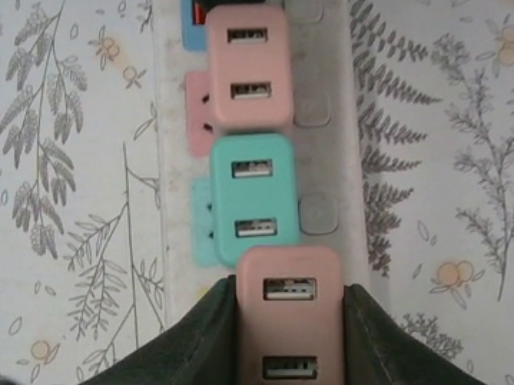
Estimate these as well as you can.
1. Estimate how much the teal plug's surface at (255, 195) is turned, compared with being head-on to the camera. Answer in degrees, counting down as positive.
-7
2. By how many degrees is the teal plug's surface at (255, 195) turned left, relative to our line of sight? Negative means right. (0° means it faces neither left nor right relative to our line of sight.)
0
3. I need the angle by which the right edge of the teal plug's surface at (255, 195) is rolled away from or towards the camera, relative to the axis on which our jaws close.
4° away
